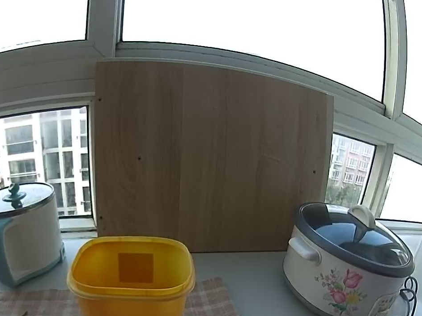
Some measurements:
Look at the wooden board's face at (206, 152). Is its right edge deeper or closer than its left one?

deeper

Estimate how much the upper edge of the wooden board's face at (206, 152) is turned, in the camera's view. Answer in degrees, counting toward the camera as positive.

3

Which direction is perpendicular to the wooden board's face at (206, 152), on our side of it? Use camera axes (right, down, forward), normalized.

(0.29, 0.07, -0.96)

